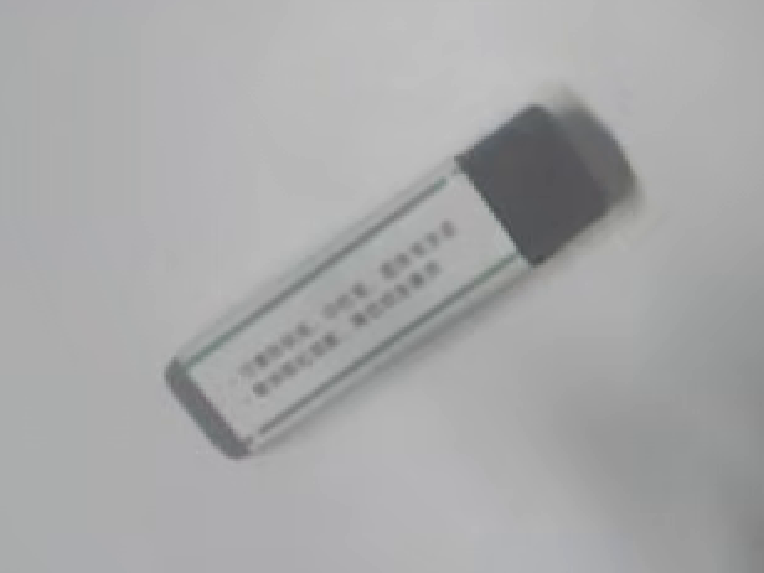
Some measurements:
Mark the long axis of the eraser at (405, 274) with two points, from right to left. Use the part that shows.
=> (603, 141) and (190, 416)
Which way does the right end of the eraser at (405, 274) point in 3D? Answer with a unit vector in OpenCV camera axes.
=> (0.77, -0.55, -0.34)
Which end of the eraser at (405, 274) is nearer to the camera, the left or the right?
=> Right.
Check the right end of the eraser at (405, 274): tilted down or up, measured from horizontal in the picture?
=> Up.
